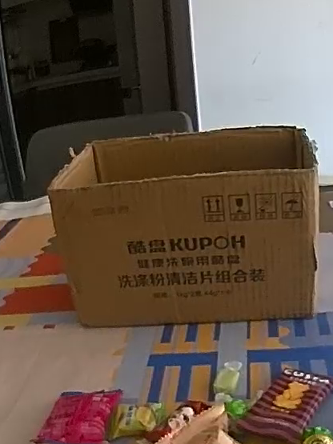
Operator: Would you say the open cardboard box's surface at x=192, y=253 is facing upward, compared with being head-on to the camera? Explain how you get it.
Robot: Normal (right, down, forward): [-0.15, 0.44, -0.88]
Result: no
